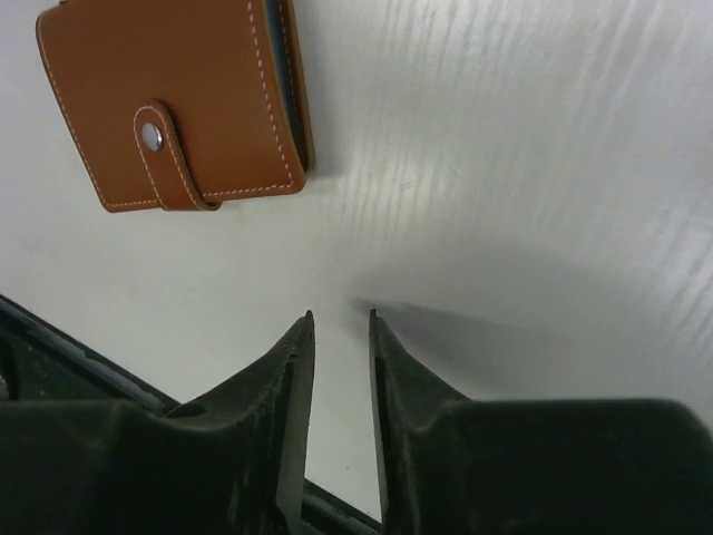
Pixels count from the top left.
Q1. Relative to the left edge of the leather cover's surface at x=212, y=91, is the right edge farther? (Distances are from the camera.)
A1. no

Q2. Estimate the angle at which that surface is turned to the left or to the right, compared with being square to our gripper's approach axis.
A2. left by 27°

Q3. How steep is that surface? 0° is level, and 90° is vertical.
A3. 2°

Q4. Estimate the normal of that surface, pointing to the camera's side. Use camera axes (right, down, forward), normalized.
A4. x=-0.42, y=0.37, z=-0.83

